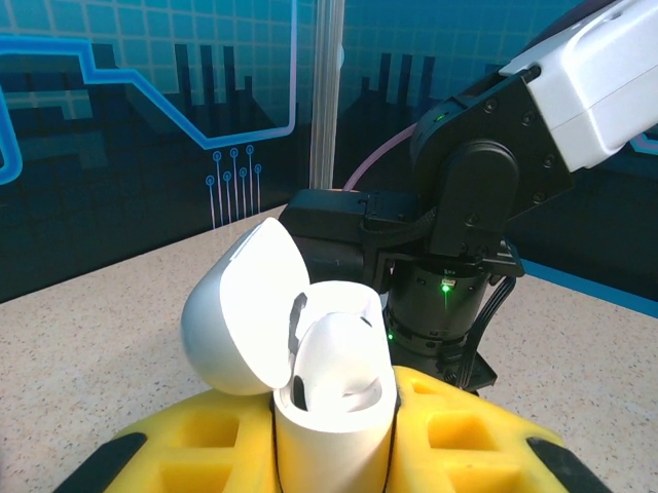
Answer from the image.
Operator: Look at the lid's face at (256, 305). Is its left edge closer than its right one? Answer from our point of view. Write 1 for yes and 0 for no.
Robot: 1
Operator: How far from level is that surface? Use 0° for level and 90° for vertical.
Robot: 59°.
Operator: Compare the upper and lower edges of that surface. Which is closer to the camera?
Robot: Lower.
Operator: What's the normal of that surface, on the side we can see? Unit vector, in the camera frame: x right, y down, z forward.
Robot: (0.88, -0.43, -0.19)
